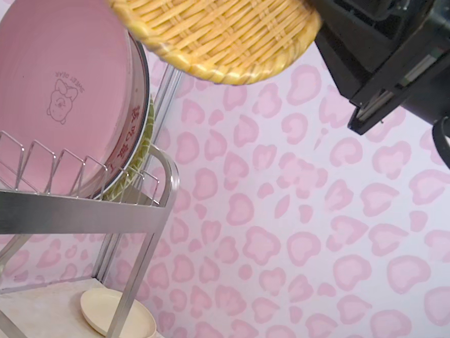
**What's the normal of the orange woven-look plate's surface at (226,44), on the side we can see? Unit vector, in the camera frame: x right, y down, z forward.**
(0.44, -0.43, -0.79)

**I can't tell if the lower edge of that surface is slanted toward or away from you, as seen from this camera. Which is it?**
toward

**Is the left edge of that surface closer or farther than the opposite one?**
closer

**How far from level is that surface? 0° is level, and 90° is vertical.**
52 degrees

